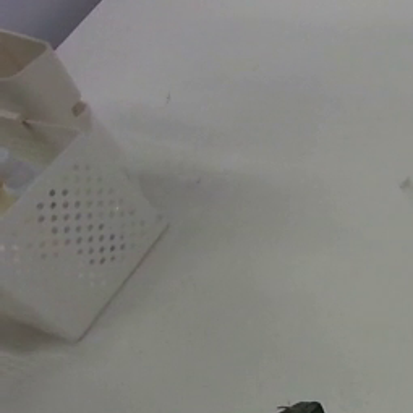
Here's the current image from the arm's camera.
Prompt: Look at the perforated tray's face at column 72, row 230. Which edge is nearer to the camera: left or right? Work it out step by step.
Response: Normal (right, down, forward): (0.70, 0.15, -0.69)
Result: The left edge

